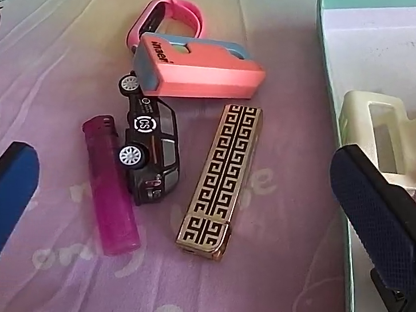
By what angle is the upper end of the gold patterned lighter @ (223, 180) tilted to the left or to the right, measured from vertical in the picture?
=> Right by 17°
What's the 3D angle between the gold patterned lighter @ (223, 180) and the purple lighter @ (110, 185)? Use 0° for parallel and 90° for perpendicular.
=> 33°
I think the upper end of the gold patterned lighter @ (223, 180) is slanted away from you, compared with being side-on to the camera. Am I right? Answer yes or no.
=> Yes
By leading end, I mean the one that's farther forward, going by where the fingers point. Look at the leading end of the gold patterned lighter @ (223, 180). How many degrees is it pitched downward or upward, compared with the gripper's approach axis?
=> Up by 31°
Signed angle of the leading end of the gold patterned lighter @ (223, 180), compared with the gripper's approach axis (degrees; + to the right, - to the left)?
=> 21
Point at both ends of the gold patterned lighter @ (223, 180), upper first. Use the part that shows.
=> (244, 104) and (199, 255)
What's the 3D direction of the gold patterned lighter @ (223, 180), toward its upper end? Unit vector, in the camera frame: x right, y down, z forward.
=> x=0.27, y=-0.86, z=0.43
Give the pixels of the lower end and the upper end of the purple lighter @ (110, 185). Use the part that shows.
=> (124, 254) and (98, 115)
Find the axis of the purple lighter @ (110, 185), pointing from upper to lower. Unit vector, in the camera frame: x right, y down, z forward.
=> x=0.30, y=0.85, z=-0.43
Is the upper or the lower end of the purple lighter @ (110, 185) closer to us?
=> Lower
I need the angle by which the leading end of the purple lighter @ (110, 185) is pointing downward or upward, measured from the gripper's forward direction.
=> Up by 29°
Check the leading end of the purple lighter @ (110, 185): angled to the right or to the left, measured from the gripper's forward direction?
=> Left
